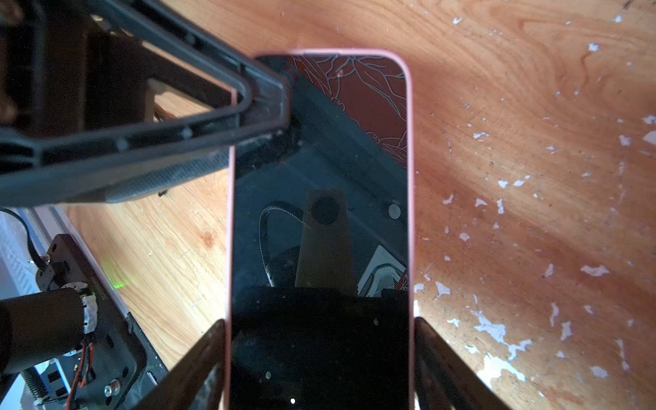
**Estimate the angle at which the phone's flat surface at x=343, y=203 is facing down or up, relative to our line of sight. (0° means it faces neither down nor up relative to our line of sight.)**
Up by 5°

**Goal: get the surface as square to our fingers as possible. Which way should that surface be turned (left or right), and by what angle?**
Turn it right by 3°

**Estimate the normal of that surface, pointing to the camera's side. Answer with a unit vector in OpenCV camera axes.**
[-0.02, -0.08, -1.00]

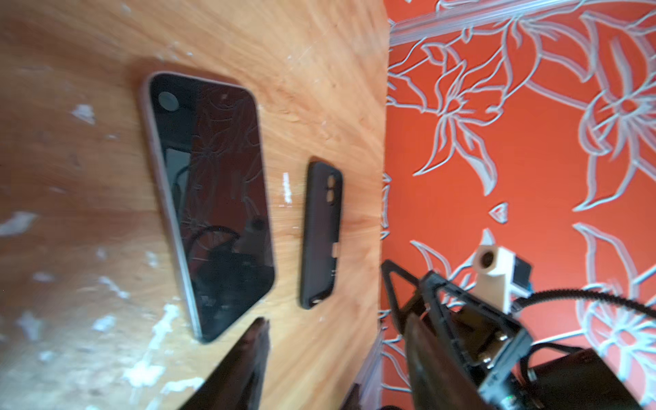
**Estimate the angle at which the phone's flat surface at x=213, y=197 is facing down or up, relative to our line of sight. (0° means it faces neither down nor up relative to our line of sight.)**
Down by 4°

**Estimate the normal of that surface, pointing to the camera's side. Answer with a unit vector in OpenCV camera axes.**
[0.88, 0.07, -0.47]

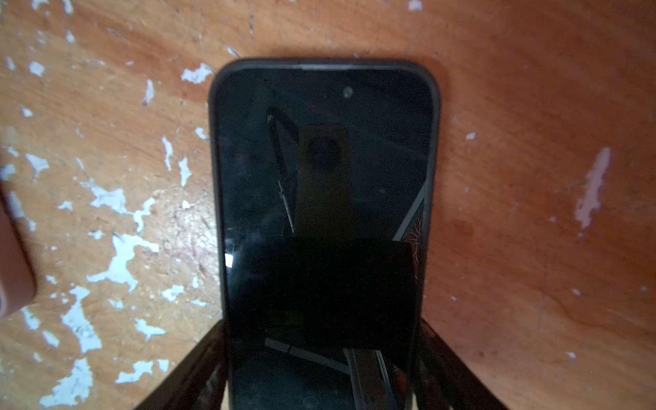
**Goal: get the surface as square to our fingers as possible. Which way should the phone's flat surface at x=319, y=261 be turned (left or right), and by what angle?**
Turn it right by 1°

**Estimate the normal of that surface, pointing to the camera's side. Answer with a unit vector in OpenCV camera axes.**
[0.01, 0.15, -0.99]

